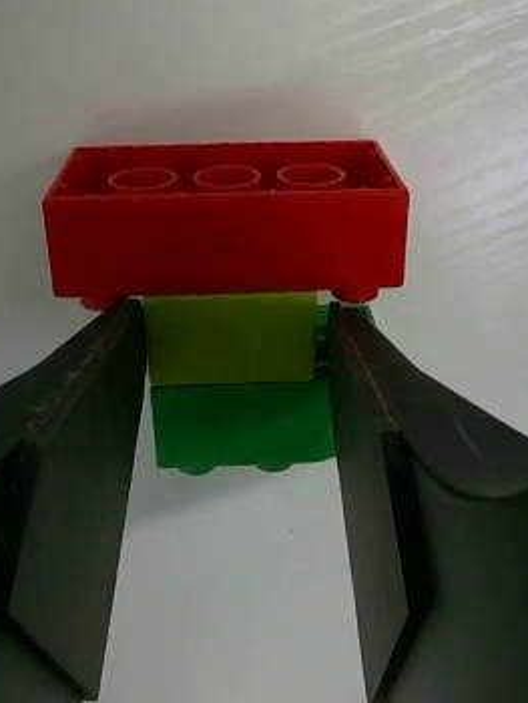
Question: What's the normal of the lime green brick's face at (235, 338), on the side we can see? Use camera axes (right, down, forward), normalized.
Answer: [-0.01, 0.47, -0.88]

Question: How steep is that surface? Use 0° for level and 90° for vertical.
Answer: 5 degrees

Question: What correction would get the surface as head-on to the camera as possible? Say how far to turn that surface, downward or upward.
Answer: turn it up by 27 degrees

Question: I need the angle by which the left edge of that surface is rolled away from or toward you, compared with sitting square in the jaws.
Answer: away by 1 degree

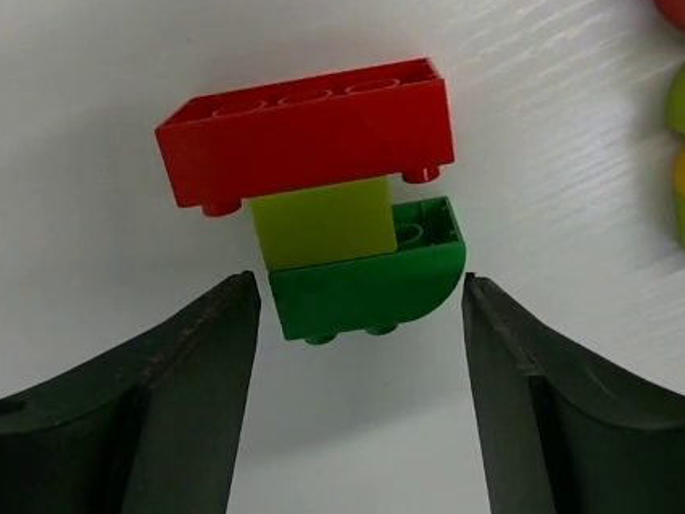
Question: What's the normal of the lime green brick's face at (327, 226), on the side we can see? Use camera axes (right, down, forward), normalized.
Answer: [-0.01, 0.49, -0.87]

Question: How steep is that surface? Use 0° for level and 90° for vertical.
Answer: 3 degrees

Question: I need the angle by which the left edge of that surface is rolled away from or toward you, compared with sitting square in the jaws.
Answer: toward by 2 degrees

